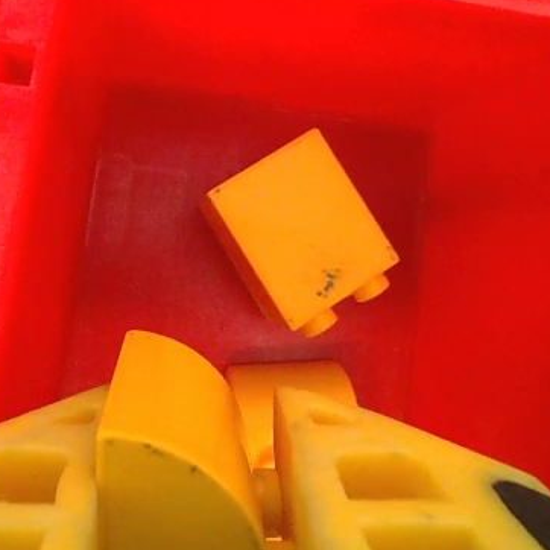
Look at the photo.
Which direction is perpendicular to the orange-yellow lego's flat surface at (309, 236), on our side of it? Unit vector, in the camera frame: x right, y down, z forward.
[0.18, 0.01, -0.98]

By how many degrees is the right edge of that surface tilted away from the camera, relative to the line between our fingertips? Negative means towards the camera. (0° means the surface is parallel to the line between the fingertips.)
4

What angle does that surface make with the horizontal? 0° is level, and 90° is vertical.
2 degrees

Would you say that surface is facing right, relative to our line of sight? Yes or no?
yes

